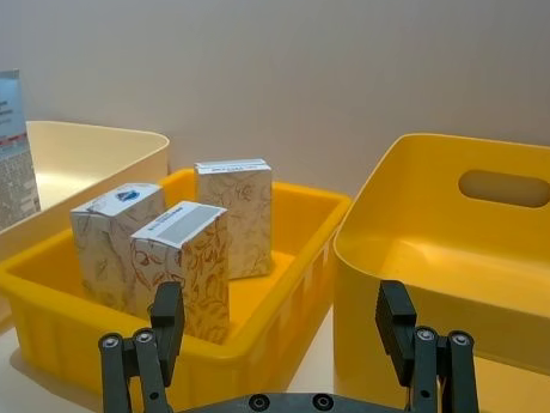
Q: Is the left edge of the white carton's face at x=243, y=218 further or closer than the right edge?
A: closer
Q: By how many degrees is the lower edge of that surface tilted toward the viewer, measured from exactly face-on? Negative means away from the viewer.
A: -22
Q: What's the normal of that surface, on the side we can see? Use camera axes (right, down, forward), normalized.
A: (0.30, 0.34, -0.89)
